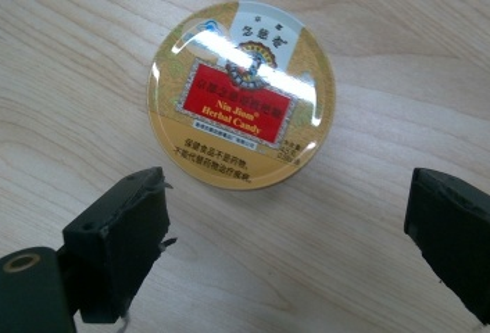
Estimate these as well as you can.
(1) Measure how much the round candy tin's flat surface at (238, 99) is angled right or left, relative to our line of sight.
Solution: 5 degrees left.
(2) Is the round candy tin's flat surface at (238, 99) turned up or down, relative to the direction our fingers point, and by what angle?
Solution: 17 degrees up.
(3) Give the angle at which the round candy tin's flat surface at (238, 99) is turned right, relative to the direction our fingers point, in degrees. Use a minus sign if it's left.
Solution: 0
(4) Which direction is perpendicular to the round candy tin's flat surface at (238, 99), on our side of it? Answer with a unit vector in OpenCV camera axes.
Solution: [-0.06, 0.01, -1.00]
